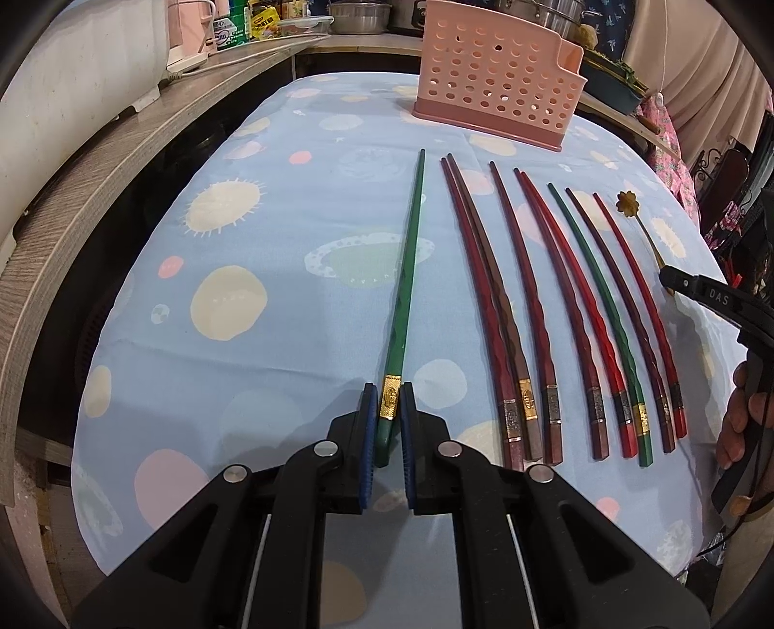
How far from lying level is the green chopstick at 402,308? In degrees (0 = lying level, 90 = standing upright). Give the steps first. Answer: Ends: upper 423,148; lower 379,467
Axis, lower to upper (right, down, forward): (0.14, -0.85, 0.50)
Up: (0.06, -0.50, -0.86)
Result: 0°
